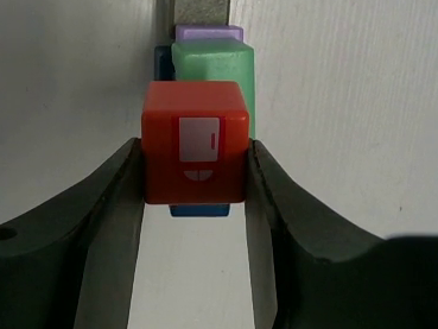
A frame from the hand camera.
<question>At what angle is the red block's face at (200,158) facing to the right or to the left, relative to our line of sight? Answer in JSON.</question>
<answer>{"direction": "right", "degrees": 2}</answer>
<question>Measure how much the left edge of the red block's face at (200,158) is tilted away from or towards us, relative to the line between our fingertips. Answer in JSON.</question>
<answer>{"direction": "towards", "degrees": 4}</answer>
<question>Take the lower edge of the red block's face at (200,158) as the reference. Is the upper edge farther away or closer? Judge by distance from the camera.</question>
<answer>Closer</answer>
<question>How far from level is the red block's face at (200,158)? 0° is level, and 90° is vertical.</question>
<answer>9 deg</answer>
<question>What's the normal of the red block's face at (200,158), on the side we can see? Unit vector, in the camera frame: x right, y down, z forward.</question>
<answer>x=0.08, y=0.45, z=-0.89</answer>
